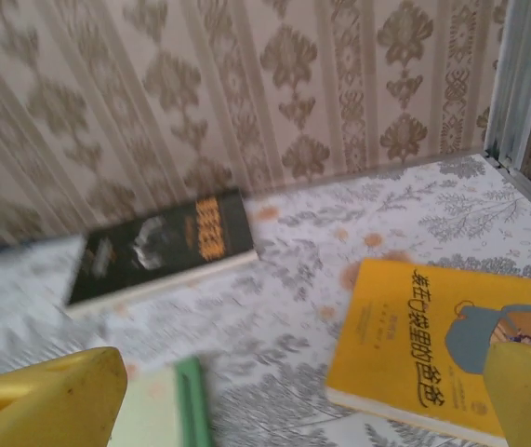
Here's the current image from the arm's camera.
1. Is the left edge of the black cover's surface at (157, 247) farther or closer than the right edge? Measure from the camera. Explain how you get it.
Normal (right, down, forward): [-0.22, -0.75, -0.62]
Result: Farther.
